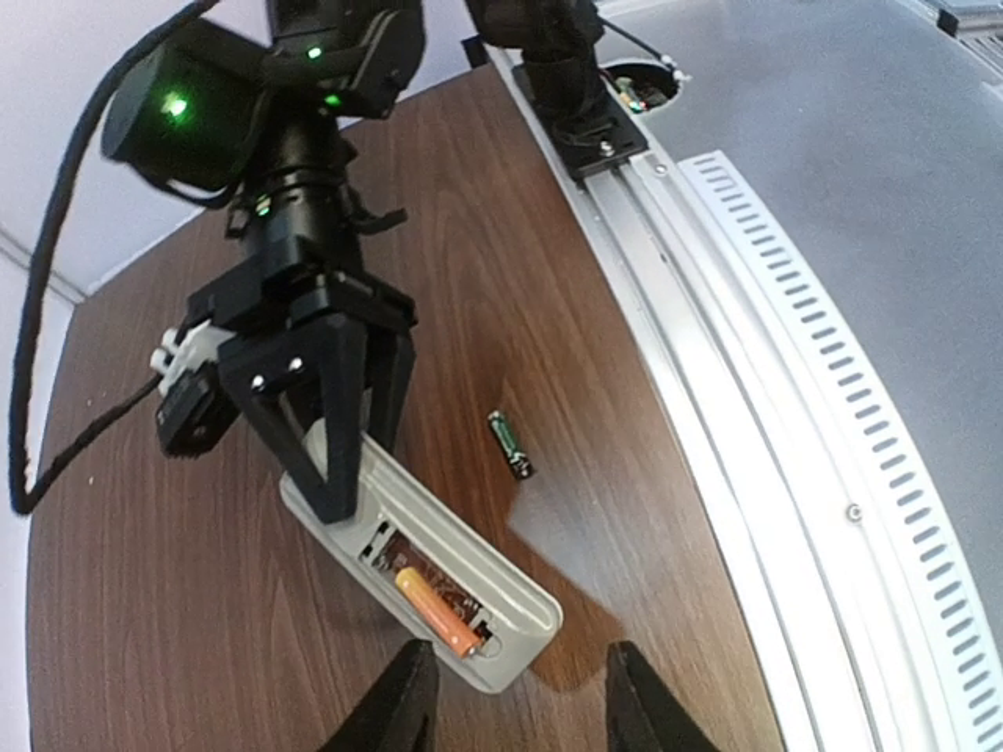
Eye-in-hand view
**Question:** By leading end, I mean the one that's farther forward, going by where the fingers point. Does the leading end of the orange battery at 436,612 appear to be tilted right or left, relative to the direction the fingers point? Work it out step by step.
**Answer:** Ends: upper 402,571; lower 472,652
Axis, lower to upper (right, down, forward): (-0.67, -0.62, 0.41)
Fingers: (0.03, -0.39, 0.92)
Result: left

